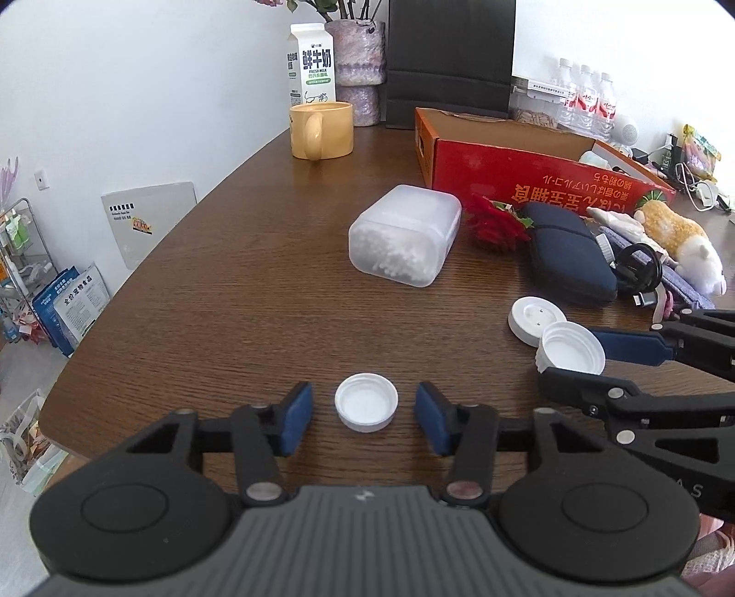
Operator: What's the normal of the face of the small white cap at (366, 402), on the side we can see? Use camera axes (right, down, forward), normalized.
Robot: [0.01, -0.77, -0.63]
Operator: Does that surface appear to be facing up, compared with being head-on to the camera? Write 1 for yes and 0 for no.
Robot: 1
